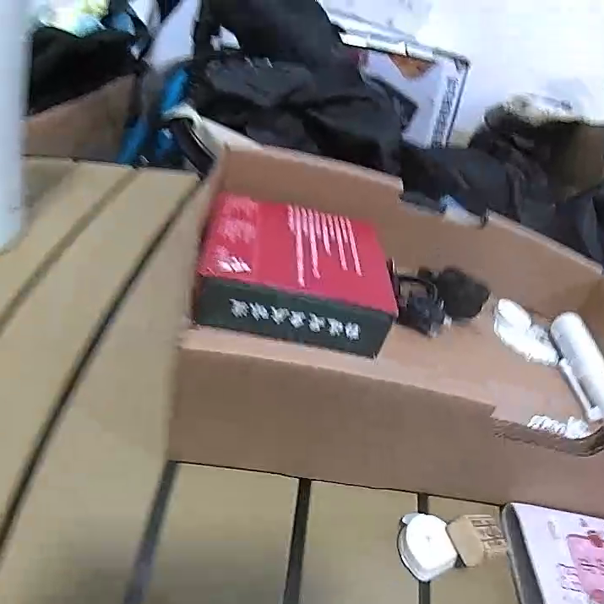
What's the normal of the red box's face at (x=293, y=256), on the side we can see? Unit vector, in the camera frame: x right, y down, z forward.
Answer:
[0.27, -0.77, -0.58]
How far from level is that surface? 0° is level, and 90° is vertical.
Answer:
2°
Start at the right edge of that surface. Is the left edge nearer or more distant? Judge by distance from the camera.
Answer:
Nearer
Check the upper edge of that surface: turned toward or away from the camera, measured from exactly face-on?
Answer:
Away
